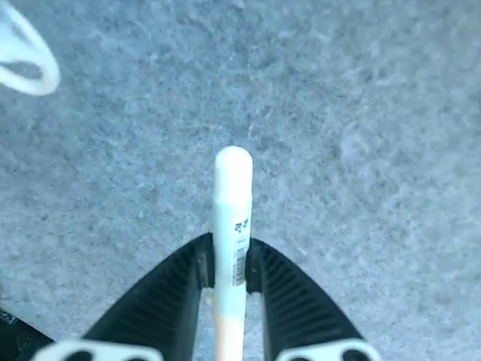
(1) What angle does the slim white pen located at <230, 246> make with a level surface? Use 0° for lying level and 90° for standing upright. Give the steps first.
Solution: Ends: lower <227, 360>; upper <233, 146>
Axis, upper to lower (right, down, forward): (-0.03, 0.91, 0.41)
Up: (-0.04, 0.40, -0.92)
Result: 1 degree
